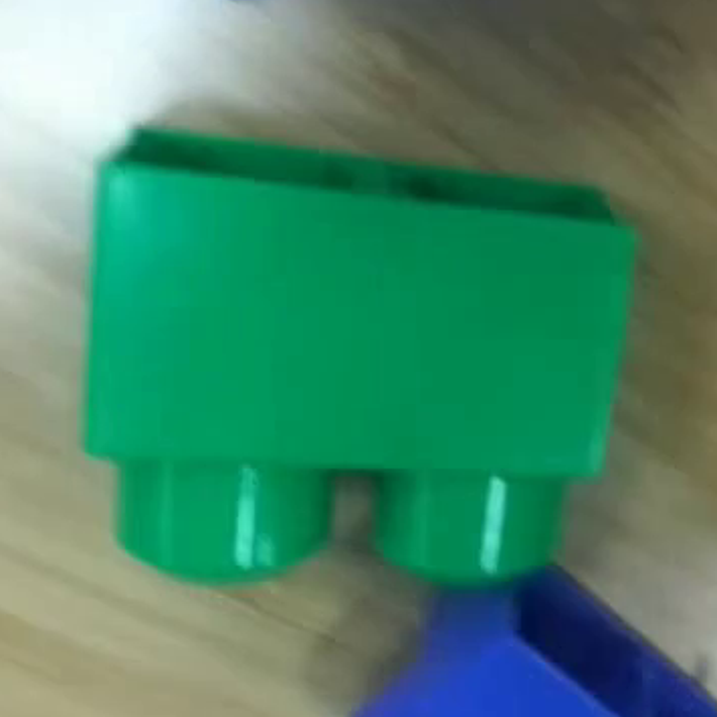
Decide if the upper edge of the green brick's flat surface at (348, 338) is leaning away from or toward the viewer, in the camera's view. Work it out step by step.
Normal (right, down, forward): [0.01, 0.30, -0.96]
Result: toward the viewer
